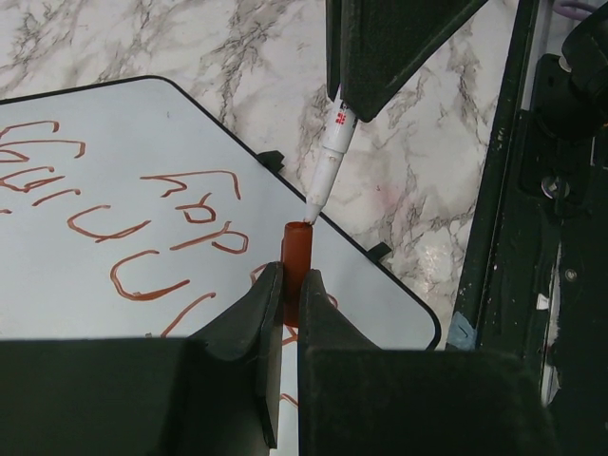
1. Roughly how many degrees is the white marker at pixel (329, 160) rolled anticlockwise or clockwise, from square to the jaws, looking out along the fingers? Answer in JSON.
{"direction": "clockwise", "degrees": 19}
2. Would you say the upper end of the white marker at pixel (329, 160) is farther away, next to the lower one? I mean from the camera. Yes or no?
No
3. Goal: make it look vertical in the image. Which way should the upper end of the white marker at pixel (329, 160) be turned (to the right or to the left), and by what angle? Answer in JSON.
{"turn": "left", "degrees": 17}
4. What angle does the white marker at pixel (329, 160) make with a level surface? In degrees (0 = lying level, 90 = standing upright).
39°
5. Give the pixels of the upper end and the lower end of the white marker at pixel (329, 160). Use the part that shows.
(350, 93) and (310, 223)
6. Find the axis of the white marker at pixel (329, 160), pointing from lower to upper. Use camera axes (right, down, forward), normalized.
[0.28, -0.90, -0.35]
